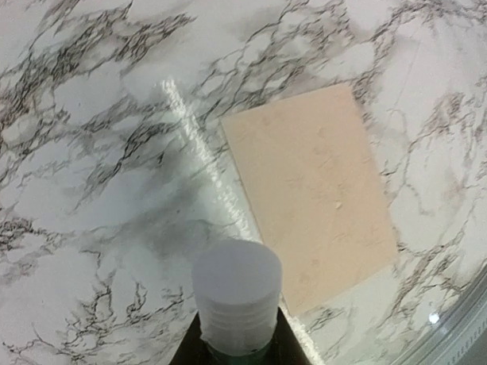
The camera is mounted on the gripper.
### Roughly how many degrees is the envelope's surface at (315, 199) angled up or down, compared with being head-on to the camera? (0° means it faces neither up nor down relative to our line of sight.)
3 deg down.

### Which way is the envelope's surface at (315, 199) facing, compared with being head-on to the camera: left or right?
Right.

